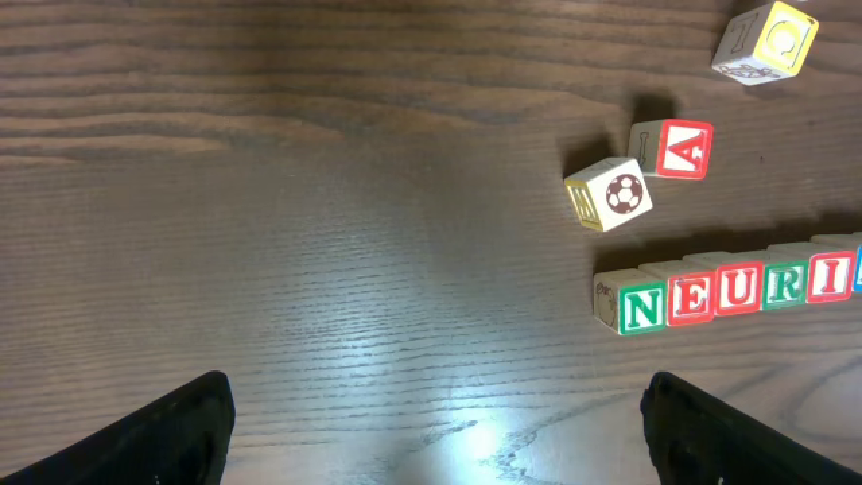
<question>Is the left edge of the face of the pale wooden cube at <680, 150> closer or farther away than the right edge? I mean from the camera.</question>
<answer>closer</answer>
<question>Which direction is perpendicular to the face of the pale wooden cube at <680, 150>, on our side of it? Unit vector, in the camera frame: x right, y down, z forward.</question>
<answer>[0.10, 0.17, -0.98]</answer>
